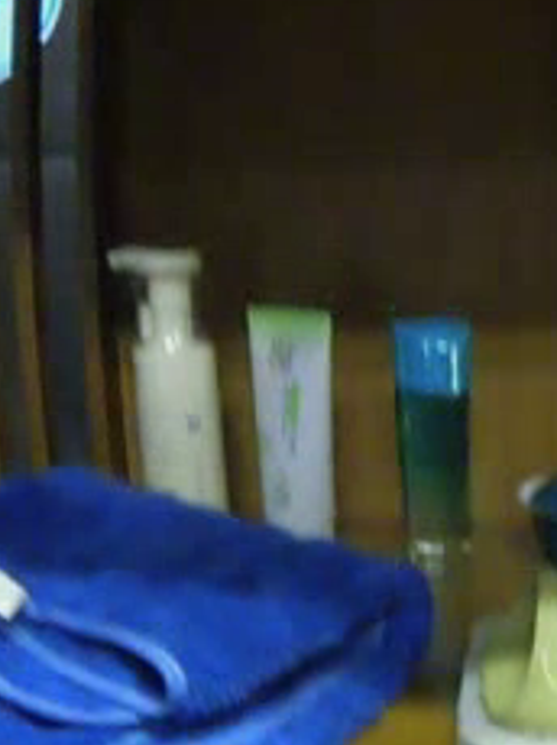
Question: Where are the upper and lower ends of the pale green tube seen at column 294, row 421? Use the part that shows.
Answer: column 288, row 304 and column 301, row 537

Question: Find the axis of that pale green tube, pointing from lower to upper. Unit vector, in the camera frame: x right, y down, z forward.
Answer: (-0.04, -1.00, -0.09)

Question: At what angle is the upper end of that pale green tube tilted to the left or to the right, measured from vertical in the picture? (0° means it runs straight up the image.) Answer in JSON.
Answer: {"direction": "left", "degrees": 3}

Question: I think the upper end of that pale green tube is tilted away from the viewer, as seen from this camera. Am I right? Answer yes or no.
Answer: No.

